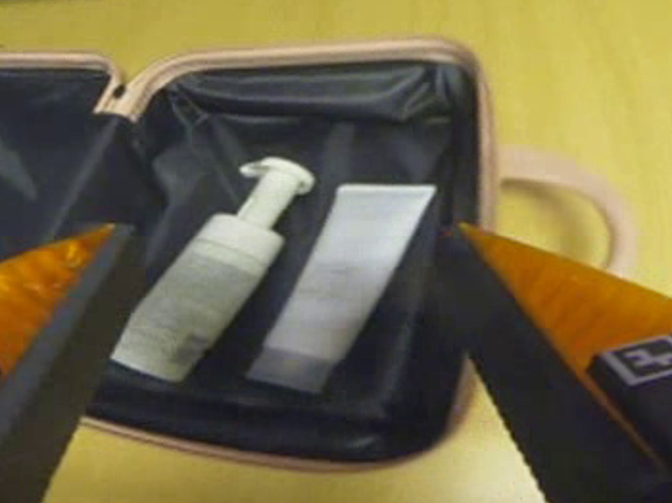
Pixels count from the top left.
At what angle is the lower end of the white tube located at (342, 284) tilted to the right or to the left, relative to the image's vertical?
to the left by 26°
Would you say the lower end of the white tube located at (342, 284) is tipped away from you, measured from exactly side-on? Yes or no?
no
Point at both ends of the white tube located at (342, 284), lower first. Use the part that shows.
(284, 393) and (393, 172)
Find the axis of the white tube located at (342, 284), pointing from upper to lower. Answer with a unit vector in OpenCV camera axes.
(-0.36, 0.87, -0.34)
